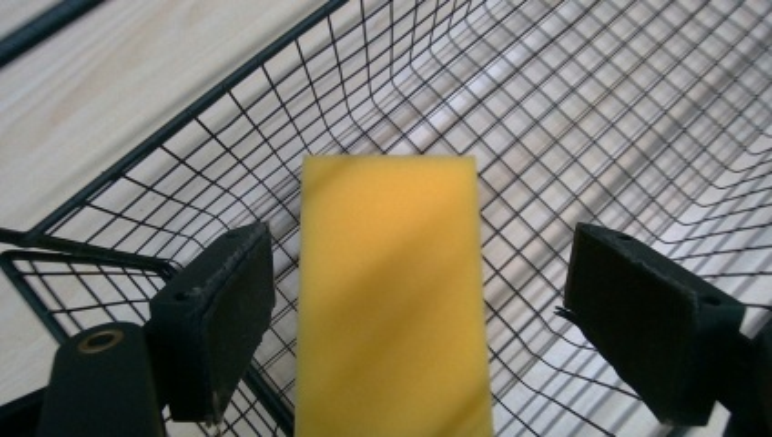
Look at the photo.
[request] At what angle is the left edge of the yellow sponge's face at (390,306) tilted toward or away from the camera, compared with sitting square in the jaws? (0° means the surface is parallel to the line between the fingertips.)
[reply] toward by 1 deg
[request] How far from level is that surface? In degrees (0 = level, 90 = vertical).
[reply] 2 deg
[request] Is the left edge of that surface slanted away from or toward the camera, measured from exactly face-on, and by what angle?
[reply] toward by 2 deg
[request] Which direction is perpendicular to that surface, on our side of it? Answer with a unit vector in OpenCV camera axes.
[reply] [0.02, -0.22, -0.98]
